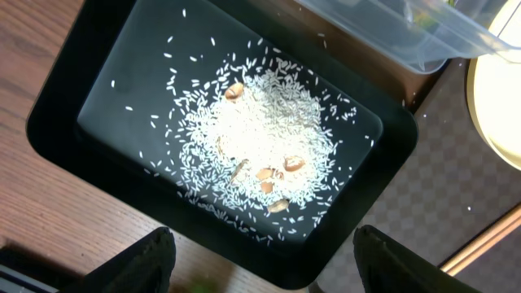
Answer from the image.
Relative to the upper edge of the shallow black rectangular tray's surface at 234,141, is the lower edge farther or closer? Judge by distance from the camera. Farther
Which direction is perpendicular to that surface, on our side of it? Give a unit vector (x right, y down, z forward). (0.01, 0.19, -0.98)
